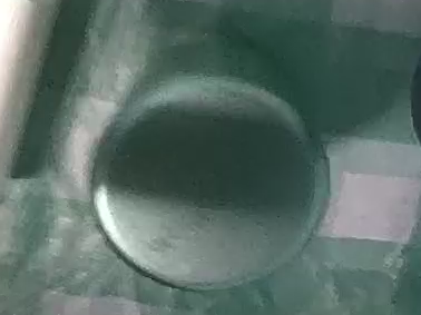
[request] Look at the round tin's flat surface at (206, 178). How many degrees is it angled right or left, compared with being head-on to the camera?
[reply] 1 degree left
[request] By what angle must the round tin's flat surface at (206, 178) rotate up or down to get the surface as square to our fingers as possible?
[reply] Turn it 24 degrees down
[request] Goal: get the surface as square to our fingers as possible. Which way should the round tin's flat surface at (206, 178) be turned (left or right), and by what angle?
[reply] Turn it 4 degrees right
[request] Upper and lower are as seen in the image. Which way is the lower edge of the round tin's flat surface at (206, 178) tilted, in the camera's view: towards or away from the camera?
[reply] Away from the camera
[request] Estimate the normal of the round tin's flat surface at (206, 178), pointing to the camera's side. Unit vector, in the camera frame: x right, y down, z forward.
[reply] (0.00, 0.26, -0.96)
